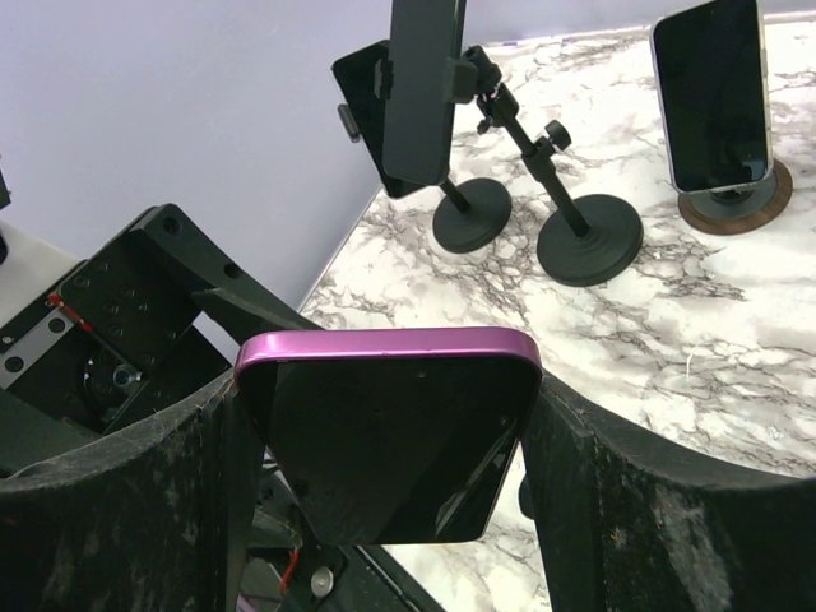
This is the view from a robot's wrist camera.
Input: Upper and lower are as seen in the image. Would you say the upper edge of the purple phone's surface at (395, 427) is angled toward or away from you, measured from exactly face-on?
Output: toward
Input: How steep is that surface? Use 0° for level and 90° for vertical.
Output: 81 degrees
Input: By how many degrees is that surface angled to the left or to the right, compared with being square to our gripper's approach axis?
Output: 1 degree right
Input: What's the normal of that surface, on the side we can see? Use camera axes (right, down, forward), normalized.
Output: (0.01, 0.72, -0.70)
